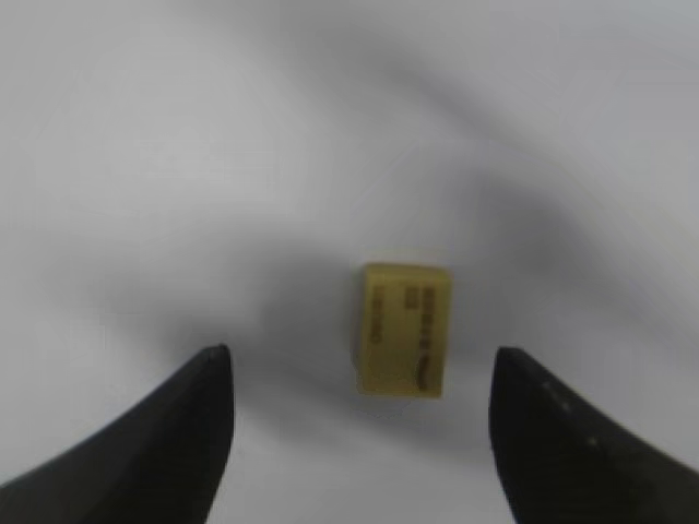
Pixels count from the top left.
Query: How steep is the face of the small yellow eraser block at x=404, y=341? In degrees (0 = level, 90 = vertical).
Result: 1°
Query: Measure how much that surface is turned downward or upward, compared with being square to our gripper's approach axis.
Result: 9° upward
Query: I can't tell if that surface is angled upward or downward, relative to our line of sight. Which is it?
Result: downward
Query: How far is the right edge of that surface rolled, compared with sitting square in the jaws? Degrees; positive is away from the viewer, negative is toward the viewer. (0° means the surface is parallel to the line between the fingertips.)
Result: 2
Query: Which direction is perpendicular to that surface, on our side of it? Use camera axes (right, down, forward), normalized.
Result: (0.03, 0.24, -0.97)
